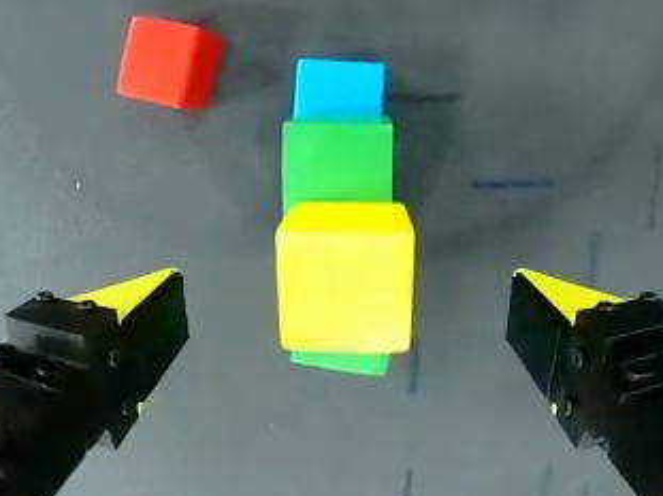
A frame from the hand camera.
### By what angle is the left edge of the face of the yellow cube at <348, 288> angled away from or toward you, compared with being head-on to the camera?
4 degrees away

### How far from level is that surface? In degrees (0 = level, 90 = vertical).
1 degree

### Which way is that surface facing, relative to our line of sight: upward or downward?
Down

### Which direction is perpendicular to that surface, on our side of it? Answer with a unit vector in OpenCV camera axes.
(-0.11, 0.33, -0.94)

